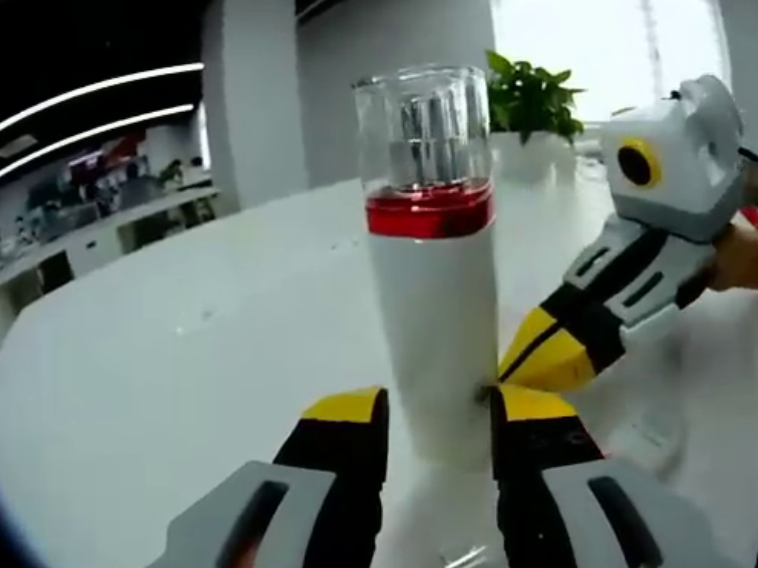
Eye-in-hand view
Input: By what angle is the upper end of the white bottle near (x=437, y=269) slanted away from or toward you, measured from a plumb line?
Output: 0 deg.
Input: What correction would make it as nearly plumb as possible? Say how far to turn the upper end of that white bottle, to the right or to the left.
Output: Turn it to the left by 1 deg.
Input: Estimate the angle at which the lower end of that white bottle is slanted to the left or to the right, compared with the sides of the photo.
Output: To the right by 4 deg.
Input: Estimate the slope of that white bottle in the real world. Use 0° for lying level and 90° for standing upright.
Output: 89 deg.
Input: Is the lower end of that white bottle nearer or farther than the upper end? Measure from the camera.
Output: Farther.
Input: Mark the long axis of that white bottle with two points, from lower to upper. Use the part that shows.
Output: (x=449, y=470) and (x=423, y=67)
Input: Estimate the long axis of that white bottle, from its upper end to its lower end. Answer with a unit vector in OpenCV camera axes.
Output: [0.13, 0.89, 0.43]
